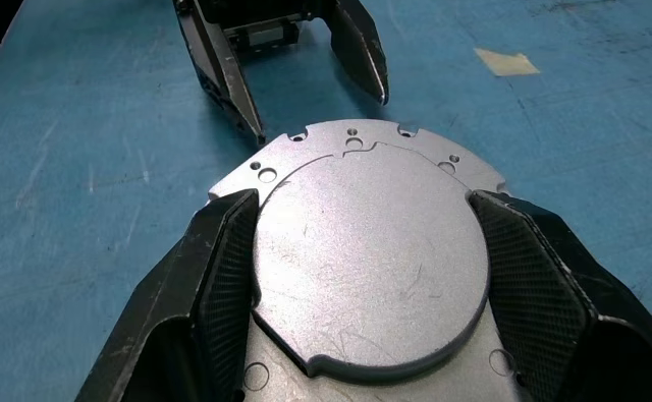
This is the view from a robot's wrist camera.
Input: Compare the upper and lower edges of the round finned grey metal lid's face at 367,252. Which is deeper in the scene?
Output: Upper.
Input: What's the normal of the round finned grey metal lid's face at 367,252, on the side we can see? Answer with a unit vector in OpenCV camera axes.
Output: [0.01, -0.61, -0.79]
